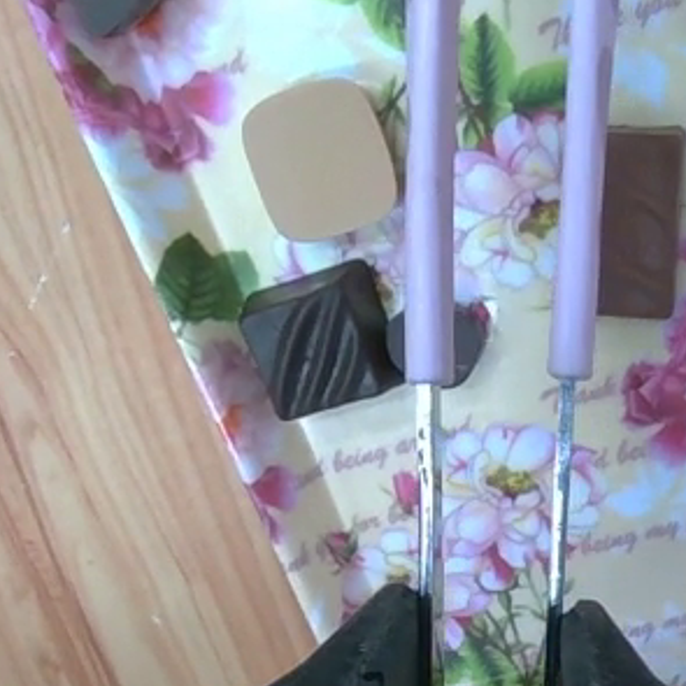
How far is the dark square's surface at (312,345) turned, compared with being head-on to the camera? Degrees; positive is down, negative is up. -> 13
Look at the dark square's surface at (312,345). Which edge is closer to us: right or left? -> Right.
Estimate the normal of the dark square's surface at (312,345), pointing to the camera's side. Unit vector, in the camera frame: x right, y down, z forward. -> [-0.30, 0.21, -0.93]
